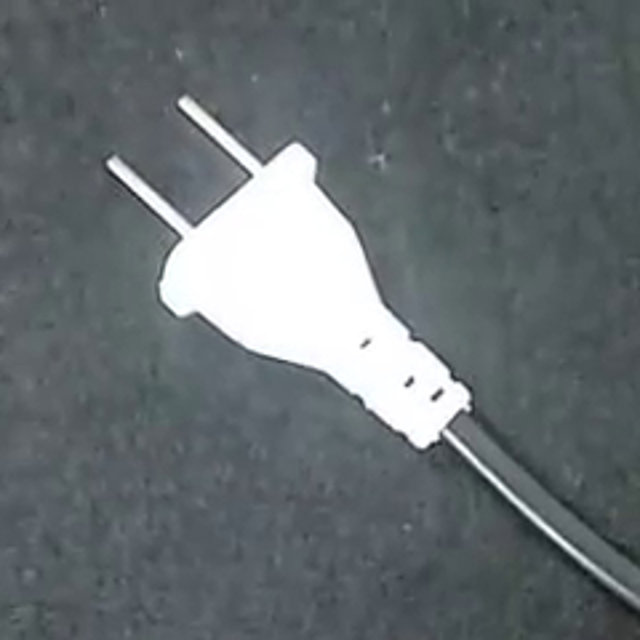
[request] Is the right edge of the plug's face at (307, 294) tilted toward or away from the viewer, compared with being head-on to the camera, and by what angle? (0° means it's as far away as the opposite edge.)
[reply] 5 degrees toward
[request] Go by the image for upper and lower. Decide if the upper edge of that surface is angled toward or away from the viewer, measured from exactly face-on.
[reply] away
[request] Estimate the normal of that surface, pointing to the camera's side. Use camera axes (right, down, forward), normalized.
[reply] [-0.07, -0.35, -0.93]
